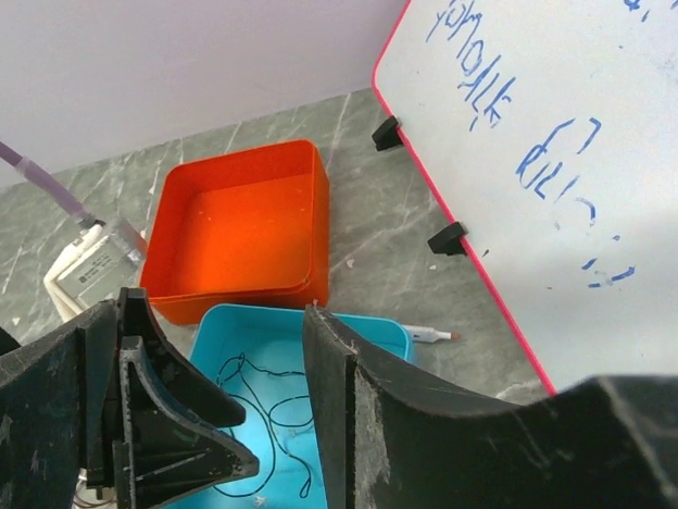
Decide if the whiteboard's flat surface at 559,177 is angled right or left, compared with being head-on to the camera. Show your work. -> Normal (right, down, forward): (-0.87, -0.04, -0.50)
Result: Left.
